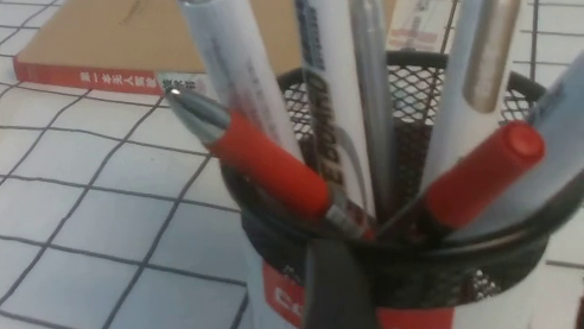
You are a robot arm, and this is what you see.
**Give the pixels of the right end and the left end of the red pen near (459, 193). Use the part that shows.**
(539, 134) and (384, 248)

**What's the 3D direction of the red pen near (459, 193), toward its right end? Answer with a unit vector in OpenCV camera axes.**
(0.33, -0.43, -0.84)

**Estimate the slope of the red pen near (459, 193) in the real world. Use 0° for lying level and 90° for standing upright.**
56 degrees

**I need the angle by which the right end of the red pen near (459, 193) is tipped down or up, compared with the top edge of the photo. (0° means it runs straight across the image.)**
Up by 36 degrees

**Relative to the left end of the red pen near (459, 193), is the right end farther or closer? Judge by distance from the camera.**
Closer

